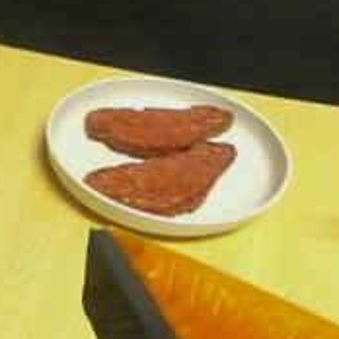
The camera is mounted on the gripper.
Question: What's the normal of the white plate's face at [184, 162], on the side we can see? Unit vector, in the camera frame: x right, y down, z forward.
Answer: x=0.18, y=-0.74, z=-0.65

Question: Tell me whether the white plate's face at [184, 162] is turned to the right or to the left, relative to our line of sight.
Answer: To the right

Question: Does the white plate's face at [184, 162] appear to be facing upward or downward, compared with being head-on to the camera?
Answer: Upward

